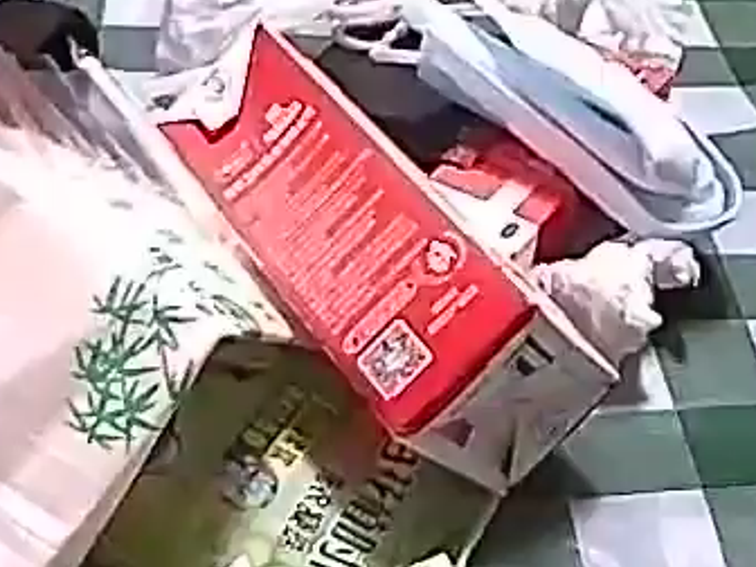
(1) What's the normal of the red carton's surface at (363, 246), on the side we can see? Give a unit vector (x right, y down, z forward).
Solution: x=-0.51, y=-0.38, z=-0.77
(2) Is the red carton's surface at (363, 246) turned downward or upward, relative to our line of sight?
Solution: Up
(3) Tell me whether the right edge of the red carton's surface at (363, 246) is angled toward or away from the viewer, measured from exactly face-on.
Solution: Toward
